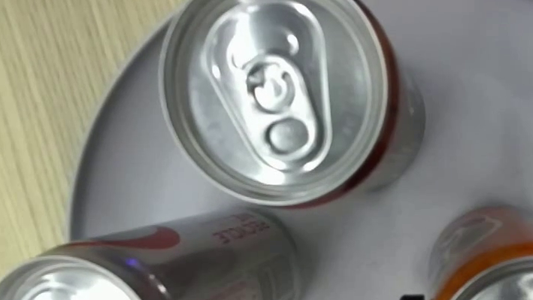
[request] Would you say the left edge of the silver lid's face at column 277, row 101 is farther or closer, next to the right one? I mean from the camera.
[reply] farther
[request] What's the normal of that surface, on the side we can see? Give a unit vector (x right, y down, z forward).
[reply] x=-0.35, y=0.01, z=-0.93
